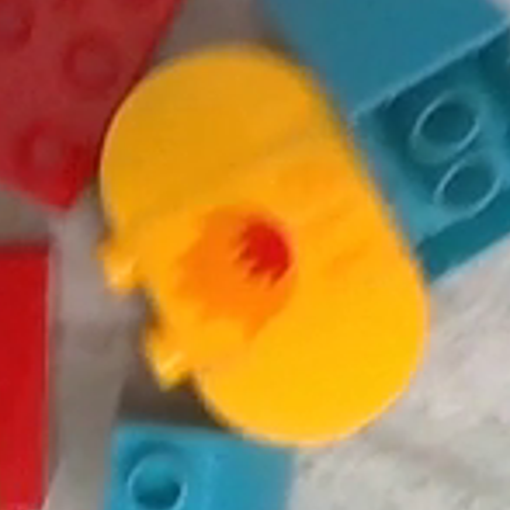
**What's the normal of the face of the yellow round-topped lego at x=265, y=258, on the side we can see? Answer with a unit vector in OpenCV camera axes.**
[0.07, 0.06, -1.00]

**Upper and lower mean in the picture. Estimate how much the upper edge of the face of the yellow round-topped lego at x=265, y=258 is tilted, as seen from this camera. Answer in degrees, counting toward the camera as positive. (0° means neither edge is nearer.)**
4

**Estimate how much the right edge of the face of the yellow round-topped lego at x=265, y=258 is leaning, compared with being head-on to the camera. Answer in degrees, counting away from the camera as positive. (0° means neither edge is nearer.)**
4

